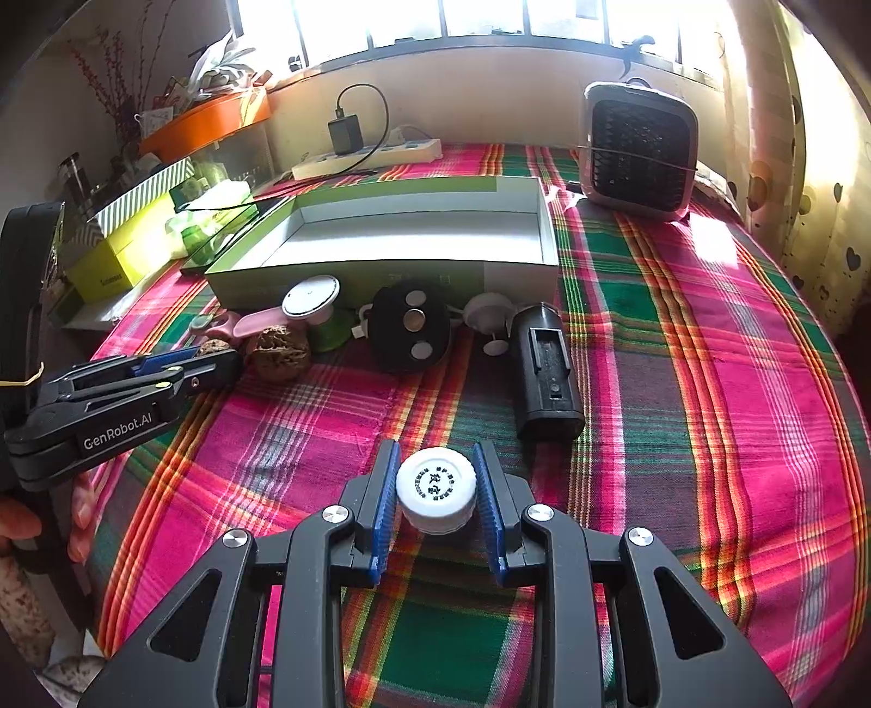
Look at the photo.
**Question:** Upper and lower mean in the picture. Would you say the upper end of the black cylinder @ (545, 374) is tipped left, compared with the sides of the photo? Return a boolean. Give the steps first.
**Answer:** Ends: upper (532, 304); lower (556, 444)
Result: true

